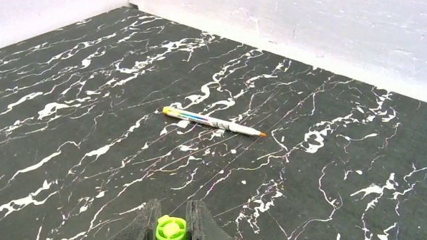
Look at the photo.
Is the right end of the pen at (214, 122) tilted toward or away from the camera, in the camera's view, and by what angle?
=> 15 degrees toward
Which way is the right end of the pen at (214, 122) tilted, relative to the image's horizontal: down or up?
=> Down
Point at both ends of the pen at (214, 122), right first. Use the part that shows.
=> (265, 135) and (162, 109)
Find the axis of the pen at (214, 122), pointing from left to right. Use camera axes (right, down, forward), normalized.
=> [0.94, 0.23, -0.26]
